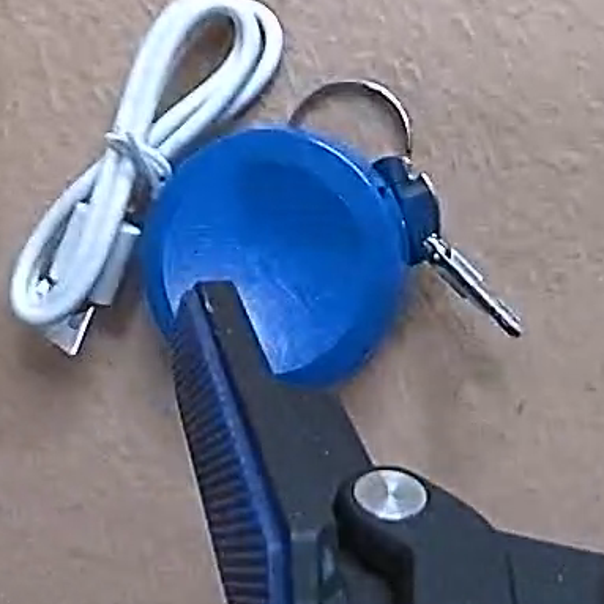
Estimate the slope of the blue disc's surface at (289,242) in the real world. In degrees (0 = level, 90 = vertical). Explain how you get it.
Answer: Normal (right, down, forward): x=-0.27, y=0.11, z=-0.96
Up: x=-0.20, y=0.05, z=-0.98
Result: 5 degrees
